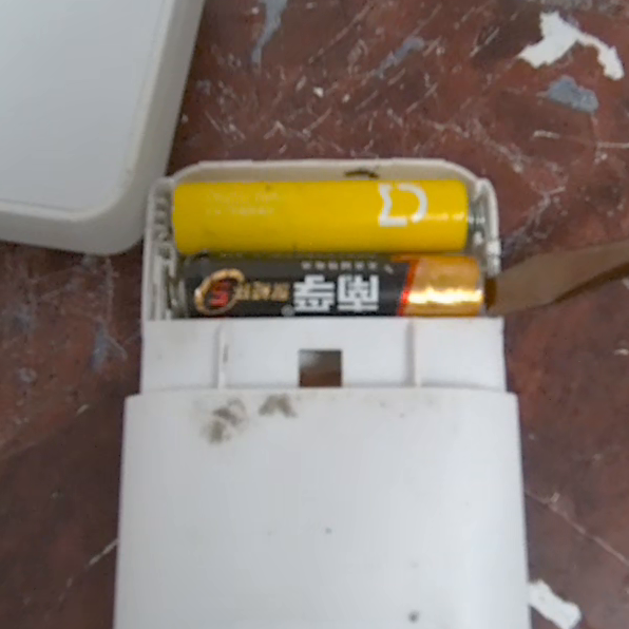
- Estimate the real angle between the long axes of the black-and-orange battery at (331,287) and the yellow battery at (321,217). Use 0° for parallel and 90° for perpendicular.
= 0°
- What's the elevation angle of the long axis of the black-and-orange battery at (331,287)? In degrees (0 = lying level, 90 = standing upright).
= 0°
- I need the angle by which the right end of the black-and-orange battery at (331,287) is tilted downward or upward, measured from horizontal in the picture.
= 1° up
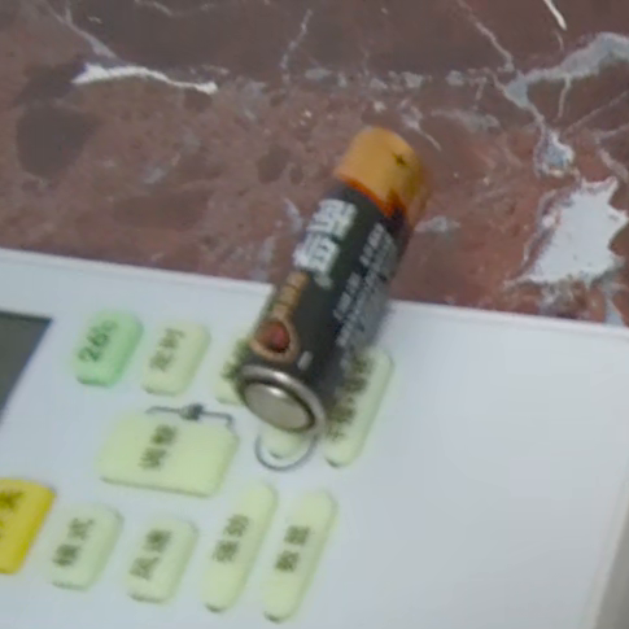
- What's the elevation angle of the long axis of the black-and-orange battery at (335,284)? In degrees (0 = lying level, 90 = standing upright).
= 7°
